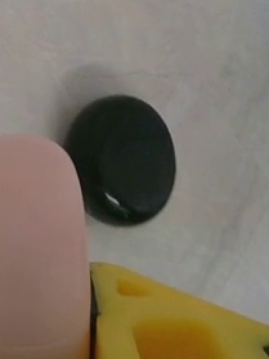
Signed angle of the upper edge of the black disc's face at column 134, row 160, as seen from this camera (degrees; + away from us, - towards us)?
6
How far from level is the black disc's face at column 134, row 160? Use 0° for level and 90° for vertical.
4 deg
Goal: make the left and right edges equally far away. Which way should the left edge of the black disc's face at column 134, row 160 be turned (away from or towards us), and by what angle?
Turn it 46 deg away from us
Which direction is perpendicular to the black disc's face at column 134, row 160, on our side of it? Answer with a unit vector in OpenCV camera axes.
[0.72, -0.04, -0.69]
